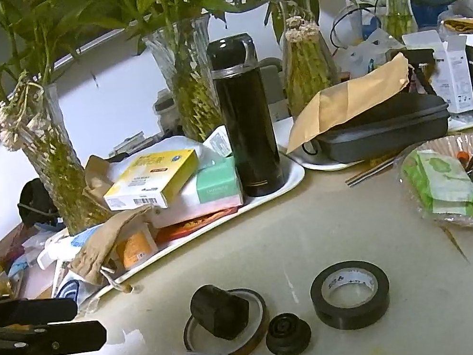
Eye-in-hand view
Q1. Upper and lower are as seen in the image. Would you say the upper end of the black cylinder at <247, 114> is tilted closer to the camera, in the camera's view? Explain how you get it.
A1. Ends: upper <229, 36>; lower <267, 194>
Axis, lower to upper (right, down, forward): x=-0.28, y=-0.88, z=-0.39
Result: Yes.

